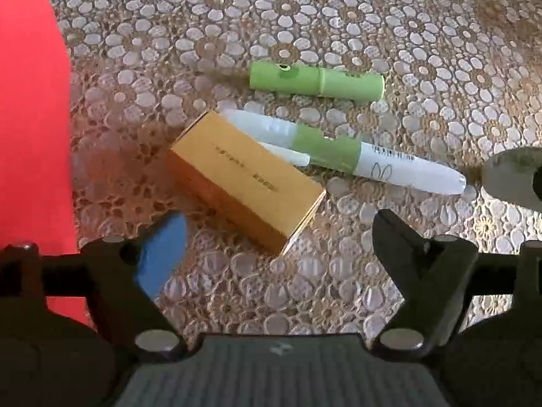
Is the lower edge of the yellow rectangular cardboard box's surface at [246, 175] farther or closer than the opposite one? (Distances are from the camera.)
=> closer
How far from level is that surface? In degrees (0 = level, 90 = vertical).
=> 4 deg
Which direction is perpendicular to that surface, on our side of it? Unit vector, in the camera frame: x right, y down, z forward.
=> x=0.06, y=-0.31, z=-0.95
